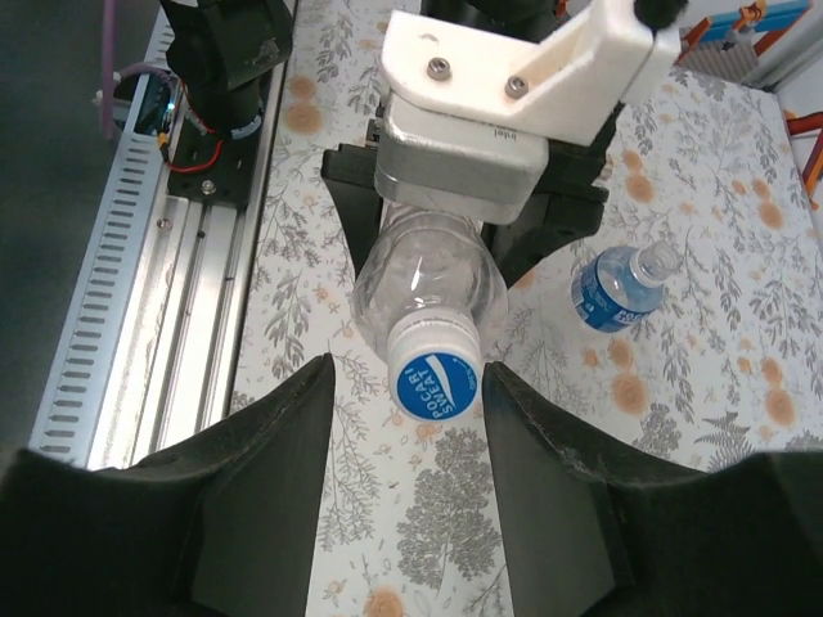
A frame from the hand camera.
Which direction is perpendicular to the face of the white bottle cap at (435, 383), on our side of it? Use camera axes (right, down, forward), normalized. (0.03, 0.39, -0.92)
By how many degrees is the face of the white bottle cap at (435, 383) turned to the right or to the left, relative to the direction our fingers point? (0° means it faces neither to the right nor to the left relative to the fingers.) 3° right
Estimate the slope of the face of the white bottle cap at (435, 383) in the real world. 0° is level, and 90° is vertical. 45°
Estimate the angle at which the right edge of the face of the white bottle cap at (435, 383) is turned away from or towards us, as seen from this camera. 5° away
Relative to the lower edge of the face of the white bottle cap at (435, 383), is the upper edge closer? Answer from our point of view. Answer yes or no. yes
